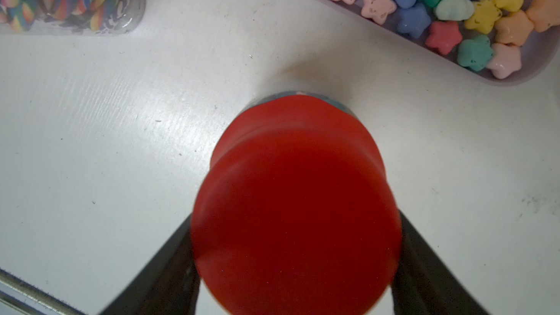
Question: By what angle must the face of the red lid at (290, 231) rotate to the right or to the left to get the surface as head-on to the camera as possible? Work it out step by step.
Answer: Normal (right, down, forward): (-0.06, 0.32, -0.94)
Result: Turn it to the right by 2°

